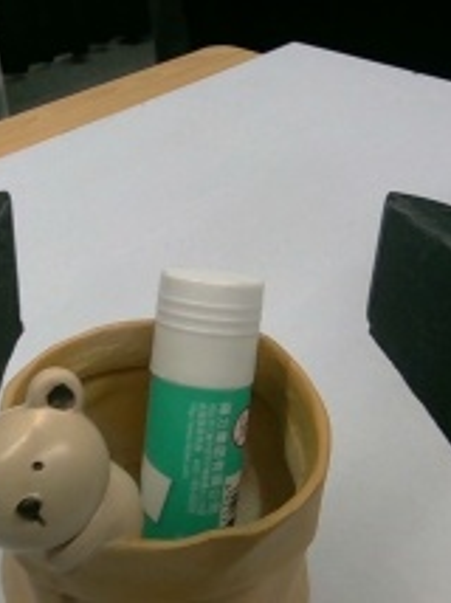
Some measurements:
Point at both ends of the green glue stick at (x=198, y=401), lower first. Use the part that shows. (x=187, y=543) and (x=208, y=270)
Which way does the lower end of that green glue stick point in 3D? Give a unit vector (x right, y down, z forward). (-0.08, 0.99, 0.13)
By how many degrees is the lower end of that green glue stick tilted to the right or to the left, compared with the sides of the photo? Left by 4°
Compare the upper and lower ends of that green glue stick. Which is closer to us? Upper
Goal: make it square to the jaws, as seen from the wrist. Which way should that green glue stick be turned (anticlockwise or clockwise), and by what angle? Turn it anticlockwise by 4°
